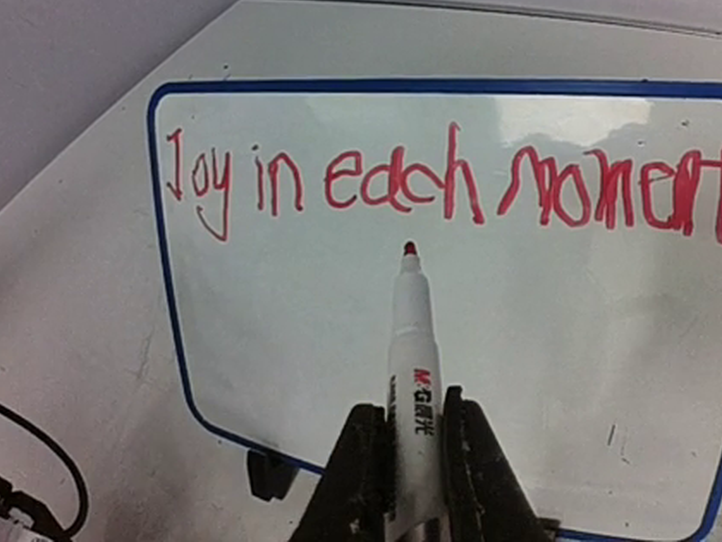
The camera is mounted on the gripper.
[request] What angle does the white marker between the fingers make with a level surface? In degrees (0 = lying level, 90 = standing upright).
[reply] 20°.
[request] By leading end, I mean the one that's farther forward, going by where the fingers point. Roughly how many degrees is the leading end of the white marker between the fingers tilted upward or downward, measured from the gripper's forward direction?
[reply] 9° down.
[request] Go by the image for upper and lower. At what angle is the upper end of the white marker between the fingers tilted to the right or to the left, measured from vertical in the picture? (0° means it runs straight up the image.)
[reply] 2° left.
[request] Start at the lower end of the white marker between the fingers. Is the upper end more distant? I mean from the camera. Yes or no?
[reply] Yes.
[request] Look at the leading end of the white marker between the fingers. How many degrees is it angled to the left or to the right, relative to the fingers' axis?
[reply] 1° left.
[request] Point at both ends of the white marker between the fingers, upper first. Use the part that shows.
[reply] (410, 243) and (420, 541)
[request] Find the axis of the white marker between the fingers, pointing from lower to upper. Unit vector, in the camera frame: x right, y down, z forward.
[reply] [0.06, -0.52, 0.85]
